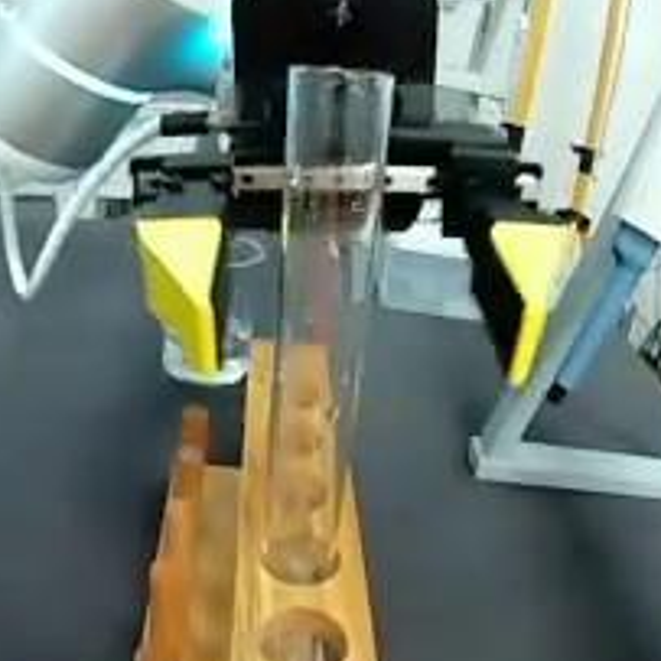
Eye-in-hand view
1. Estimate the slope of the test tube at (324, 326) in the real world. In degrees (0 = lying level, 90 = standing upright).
84 deg
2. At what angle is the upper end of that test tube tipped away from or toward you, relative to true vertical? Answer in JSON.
{"direction": "away", "degrees": 6}
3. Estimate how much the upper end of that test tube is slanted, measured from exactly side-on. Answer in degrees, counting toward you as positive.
21
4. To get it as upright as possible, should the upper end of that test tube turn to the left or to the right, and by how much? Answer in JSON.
{"turn": "right", "degrees": 2}
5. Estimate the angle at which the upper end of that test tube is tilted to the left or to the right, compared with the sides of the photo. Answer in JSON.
{"direction": "right", "degrees": 5}
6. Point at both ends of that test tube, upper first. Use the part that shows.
(344, 69) and (297, 584)
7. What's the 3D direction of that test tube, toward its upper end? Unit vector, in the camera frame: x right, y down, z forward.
(0.09, -0.94, -0.31)
